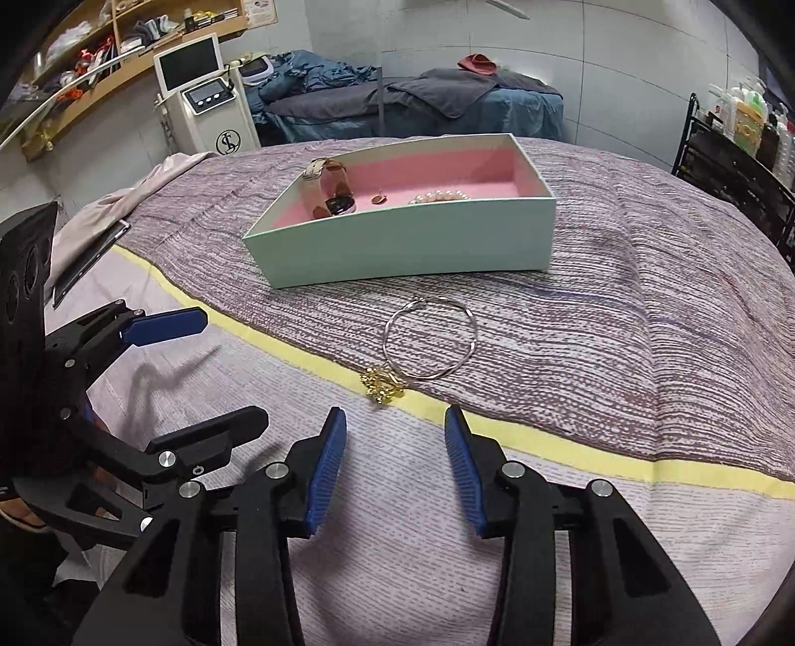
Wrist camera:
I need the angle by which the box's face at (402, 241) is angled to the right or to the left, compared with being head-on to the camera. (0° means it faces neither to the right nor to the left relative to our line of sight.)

9° left

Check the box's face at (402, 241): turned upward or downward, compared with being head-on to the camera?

down

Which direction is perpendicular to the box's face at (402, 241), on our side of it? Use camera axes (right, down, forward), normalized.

(-0.14, 0.76, -0.64)

